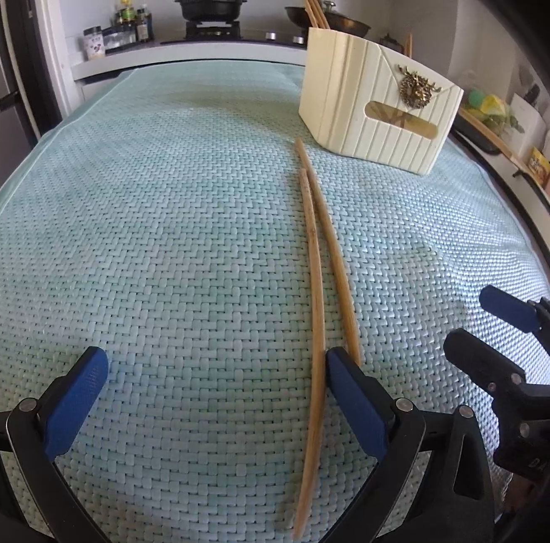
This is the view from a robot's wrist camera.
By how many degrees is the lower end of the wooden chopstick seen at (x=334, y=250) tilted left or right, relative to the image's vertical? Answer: Right by 15 deg.
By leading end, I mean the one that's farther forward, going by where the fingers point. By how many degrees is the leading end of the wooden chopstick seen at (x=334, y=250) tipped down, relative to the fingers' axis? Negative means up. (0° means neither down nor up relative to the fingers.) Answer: -42
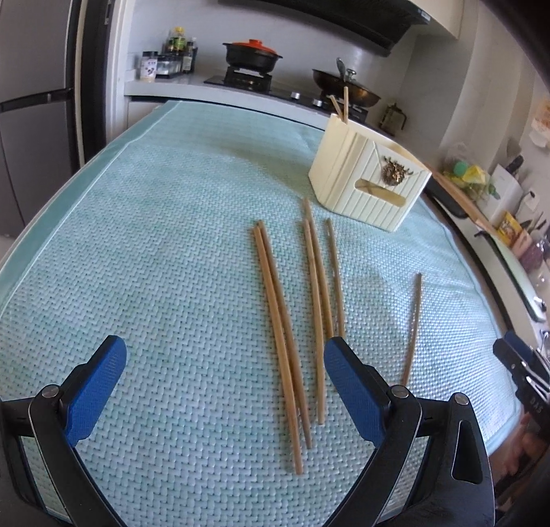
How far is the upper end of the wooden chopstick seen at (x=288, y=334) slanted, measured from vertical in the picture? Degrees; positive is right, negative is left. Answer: -12
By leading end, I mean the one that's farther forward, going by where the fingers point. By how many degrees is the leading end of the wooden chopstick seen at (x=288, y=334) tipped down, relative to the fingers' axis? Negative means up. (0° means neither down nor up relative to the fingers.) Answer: -33
